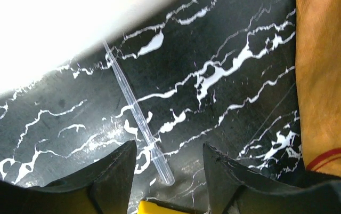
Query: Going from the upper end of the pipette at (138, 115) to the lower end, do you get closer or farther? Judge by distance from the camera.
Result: Farther.
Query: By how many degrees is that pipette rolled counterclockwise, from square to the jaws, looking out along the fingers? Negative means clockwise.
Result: 26
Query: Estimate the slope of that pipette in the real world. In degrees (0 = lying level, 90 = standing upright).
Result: 1 deg.
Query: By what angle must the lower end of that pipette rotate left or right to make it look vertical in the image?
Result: Turn it left by 25 deg.
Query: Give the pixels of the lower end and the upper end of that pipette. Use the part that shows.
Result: (171, 185) and (103, 40)
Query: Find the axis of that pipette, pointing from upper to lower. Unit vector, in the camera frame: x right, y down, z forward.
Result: (0.37, 0.90, 0.24)
